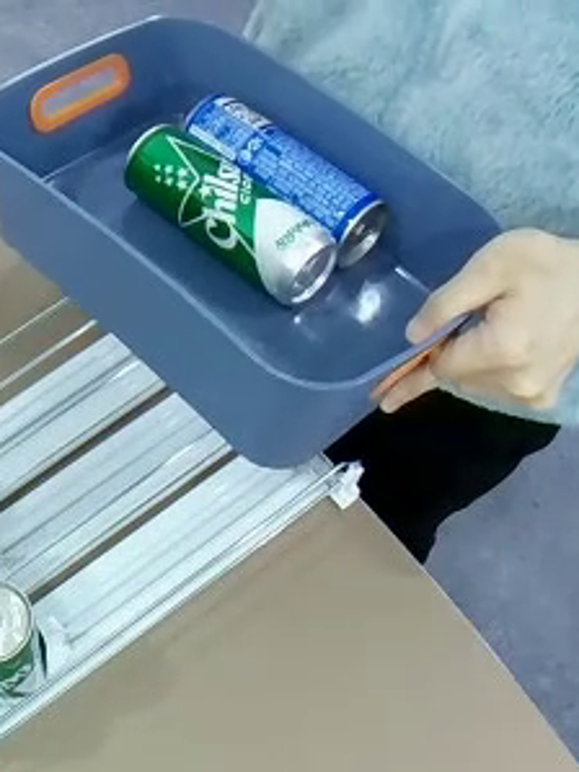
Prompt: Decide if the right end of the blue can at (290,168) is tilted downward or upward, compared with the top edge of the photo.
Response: down

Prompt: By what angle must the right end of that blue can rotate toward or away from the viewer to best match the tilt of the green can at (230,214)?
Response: turn it toward the viewer by 1 deg

